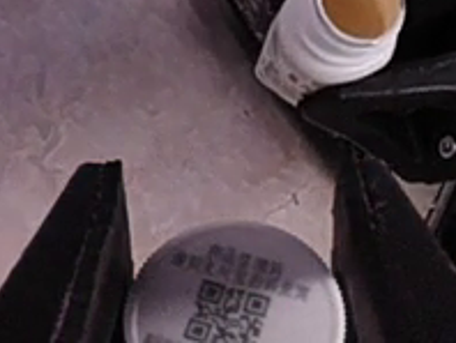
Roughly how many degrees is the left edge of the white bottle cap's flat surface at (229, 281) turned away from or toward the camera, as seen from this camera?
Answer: 0°
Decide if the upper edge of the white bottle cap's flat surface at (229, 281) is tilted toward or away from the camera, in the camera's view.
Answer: away from the camera
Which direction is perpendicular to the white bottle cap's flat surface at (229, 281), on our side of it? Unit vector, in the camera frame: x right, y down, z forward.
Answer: [-0.01, -0.34, -0.94]
